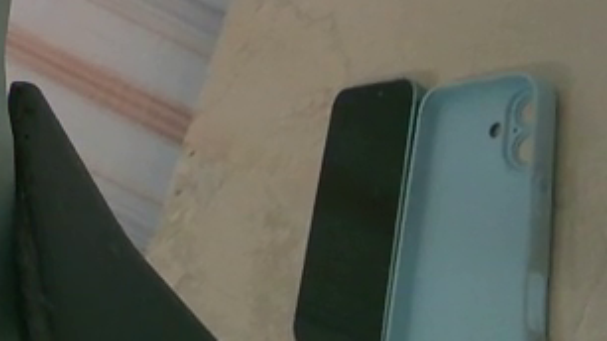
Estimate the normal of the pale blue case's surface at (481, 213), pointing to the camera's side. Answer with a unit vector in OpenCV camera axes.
[-0.78, -0.36, -0.52]
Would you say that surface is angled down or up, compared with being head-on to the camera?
Up
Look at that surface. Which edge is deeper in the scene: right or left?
The left edge
